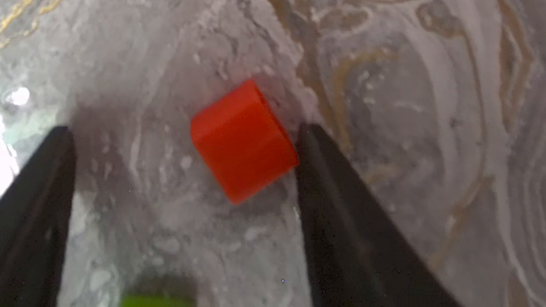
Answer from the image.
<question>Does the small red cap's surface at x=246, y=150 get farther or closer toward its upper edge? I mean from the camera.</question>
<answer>Closer.</answer>
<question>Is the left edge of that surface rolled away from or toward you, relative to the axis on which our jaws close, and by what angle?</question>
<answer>Away from me by 1 deg.</answer>
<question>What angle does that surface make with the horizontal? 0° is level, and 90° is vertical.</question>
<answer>3 deg.</answer>
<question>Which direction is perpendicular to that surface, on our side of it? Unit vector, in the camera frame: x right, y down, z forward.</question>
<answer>(0.14, 0.56, -0.81)</answer>
